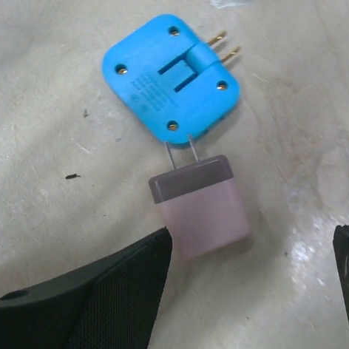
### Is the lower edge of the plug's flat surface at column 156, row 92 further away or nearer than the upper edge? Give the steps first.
Normal (right, down, forward): [-0.08, -0.11, -0.99]
Result: Nearer

